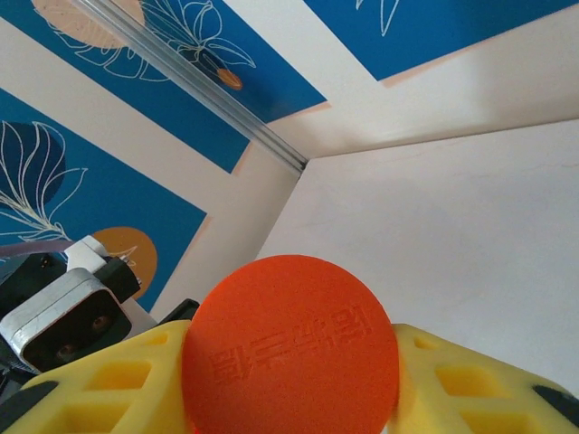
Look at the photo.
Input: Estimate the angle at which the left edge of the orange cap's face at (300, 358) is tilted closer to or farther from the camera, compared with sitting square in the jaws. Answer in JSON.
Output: {"direction": "none", "degrees": 0}
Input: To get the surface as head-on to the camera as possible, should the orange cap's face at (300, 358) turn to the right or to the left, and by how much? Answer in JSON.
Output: {"turn": "left", "degrees": 2}
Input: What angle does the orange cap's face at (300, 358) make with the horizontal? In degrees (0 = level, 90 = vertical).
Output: 51°
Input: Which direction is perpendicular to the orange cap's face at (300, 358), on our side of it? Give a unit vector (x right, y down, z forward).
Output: x=0.01, y=-0.46, z=-0.89
